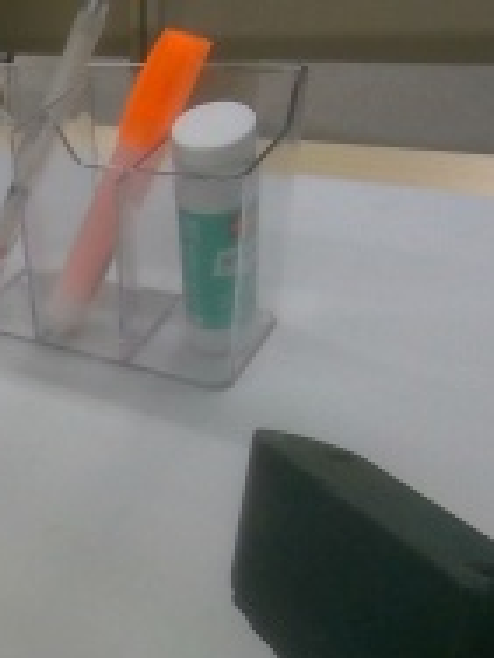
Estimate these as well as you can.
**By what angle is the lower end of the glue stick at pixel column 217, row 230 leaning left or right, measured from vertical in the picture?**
right by 4°

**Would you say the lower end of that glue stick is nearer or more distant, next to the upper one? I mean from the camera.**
more distant

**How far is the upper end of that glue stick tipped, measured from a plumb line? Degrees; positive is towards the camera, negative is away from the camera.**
1

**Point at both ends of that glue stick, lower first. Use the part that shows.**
column 225, row 351 and column 208, row 103

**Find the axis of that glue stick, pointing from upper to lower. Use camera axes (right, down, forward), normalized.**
[0.05, 0.82, 0.57]

